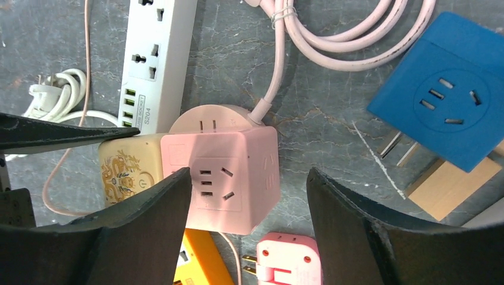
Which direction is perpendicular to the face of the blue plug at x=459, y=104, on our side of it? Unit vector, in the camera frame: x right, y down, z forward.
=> x=-0.37, y=0.09, z=-0.92
